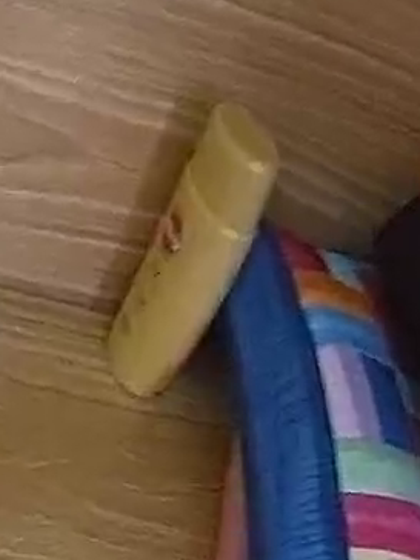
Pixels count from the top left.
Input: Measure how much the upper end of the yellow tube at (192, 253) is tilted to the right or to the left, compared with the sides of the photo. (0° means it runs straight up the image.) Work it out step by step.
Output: Ends: upper (250, 111); lower (124, 390)
Result: right by 24°
